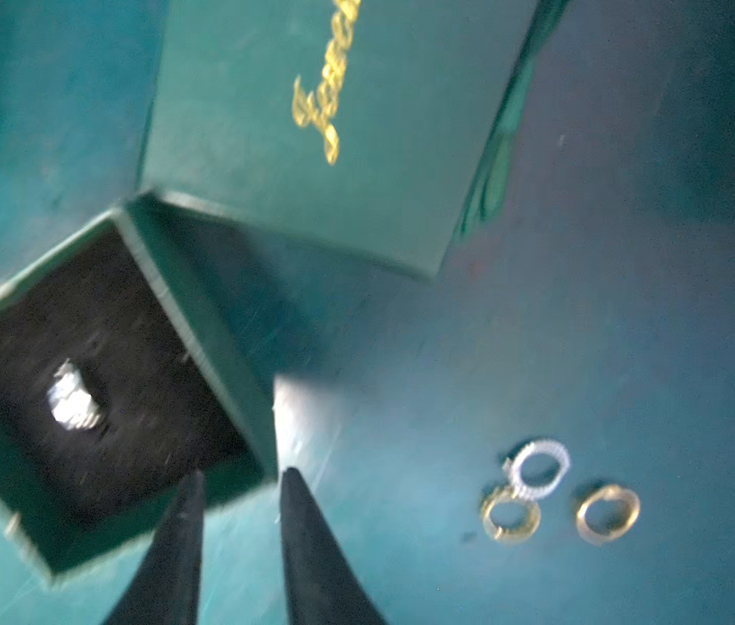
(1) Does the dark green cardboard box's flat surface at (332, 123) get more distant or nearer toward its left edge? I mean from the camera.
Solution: nearer
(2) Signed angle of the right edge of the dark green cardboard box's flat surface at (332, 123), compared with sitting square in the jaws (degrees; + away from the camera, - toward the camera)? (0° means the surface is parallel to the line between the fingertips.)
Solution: -2
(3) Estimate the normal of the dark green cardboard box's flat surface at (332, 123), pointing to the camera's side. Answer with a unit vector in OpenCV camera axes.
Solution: x=0.31, y=0.29, z=-0.91
